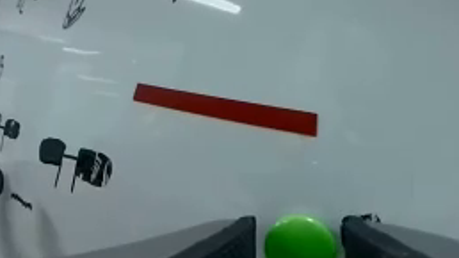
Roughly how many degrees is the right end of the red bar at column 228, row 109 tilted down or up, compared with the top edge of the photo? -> 10 degrees down
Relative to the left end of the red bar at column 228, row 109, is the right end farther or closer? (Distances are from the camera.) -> closer
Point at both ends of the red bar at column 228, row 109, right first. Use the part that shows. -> column 318, row 125 and column 135, row 91
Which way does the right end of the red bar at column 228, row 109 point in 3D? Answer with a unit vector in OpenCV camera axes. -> [0.88, 0.19, -0.43]
